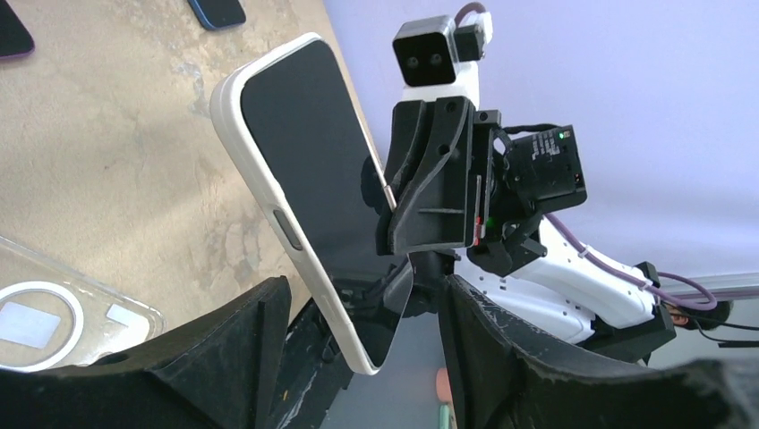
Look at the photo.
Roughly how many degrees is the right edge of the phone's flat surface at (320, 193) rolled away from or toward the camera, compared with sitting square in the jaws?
64 degrees away

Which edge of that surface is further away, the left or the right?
right

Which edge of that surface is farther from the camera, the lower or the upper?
upper

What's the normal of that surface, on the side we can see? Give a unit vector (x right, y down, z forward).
x=0.90, y=-0.09, z=-0.44

